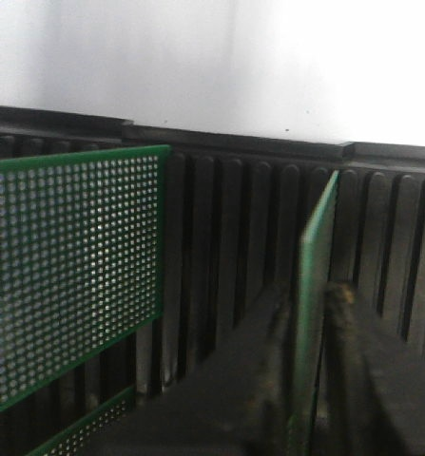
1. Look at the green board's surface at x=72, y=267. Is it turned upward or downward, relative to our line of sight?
Downward.
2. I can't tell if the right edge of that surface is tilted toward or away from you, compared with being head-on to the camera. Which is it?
Away from me.
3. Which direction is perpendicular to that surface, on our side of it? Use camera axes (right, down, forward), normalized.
x=0.84, y=0.17, z=-0.52
